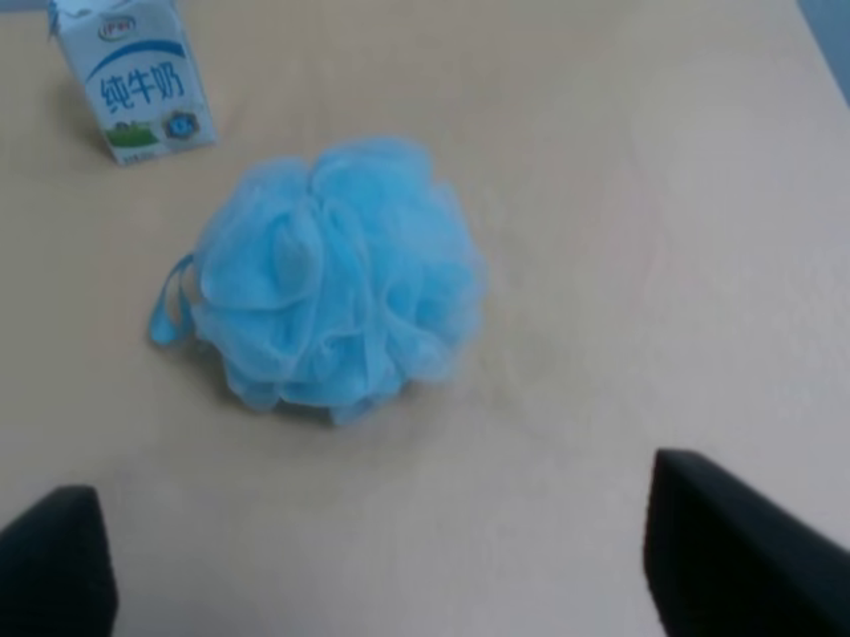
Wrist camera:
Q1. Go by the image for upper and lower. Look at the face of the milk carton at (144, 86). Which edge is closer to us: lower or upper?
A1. upper

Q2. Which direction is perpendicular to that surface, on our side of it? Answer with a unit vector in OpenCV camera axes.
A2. (0.30, 0.76, -0.57)

